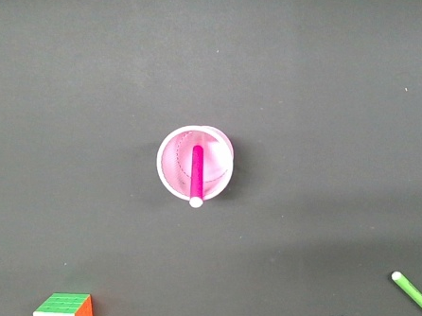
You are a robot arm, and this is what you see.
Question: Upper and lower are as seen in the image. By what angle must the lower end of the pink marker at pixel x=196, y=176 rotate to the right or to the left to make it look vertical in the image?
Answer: Turn it right by 2°.

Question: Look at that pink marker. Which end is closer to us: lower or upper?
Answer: Lower.

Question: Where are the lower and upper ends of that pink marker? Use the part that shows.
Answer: x=196, y=207 and x=197, y=145

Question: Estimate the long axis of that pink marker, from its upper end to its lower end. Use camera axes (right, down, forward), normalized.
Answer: [0.00, 0.70, -0.72]

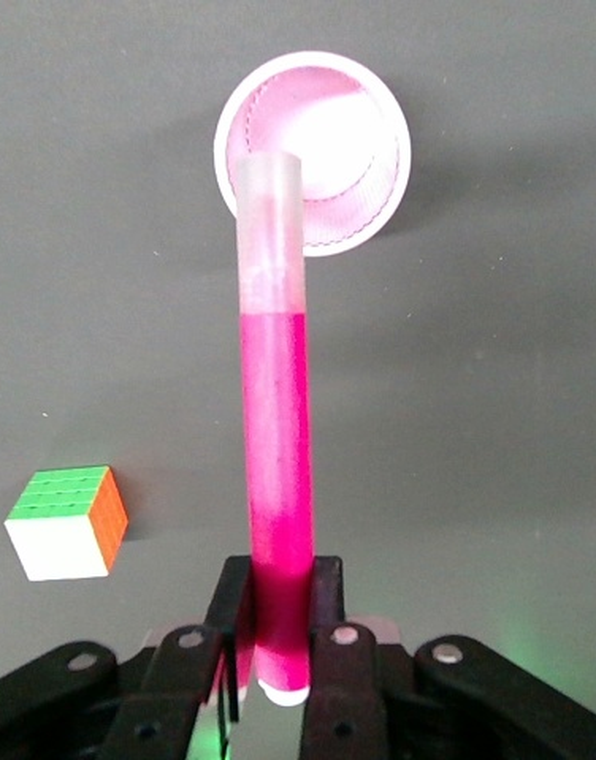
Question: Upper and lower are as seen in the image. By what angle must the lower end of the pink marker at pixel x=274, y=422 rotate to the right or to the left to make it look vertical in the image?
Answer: Turn it left by 2°.

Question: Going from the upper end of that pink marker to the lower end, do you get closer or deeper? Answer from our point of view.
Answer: Deeper.

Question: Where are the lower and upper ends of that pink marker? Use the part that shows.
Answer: x=286, y=704 and x=264, y=152

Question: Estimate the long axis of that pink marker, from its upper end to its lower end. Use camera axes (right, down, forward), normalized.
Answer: [0.04, 1.00, 0.07]

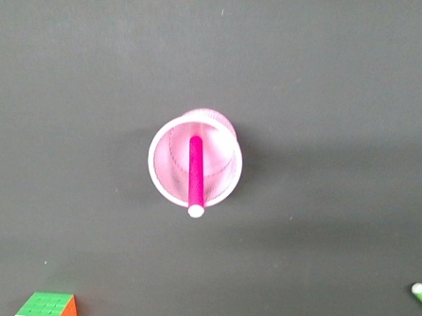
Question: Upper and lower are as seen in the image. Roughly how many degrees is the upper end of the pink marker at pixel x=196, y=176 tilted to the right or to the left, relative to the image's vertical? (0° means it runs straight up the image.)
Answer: Left by 1°.

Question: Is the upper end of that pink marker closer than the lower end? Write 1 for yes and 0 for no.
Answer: 0

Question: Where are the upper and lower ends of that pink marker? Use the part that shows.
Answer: x=195, y=135 and x=197, y=217

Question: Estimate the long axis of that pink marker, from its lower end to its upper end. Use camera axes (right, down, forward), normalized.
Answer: [-0.04, -0.75, 0.66]

